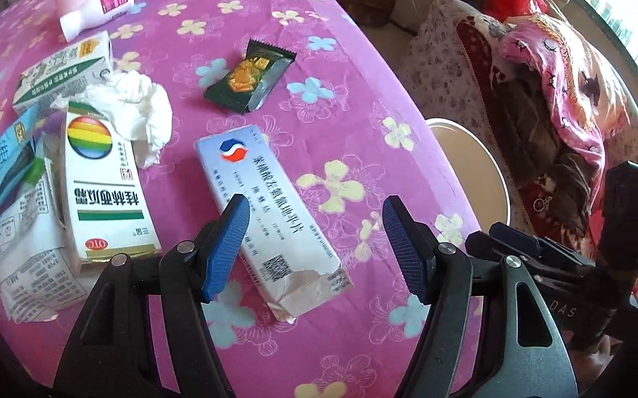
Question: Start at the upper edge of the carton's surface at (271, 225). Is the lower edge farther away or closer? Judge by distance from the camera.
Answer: Closer

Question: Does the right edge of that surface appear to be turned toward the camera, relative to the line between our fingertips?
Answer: Nope

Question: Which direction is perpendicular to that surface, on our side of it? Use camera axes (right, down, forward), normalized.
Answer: x=0.26, y=-0.36, z=-0.89

